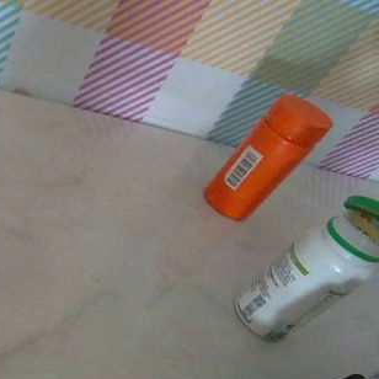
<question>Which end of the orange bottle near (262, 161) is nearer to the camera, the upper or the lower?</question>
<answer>upper</answer>
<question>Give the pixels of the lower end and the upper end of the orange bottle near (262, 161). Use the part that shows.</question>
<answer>(217, 212) and (313, 103)</answer>
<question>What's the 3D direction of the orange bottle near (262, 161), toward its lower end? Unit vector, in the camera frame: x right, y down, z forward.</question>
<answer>[-0.53, 0.73, 0.43]</answer>
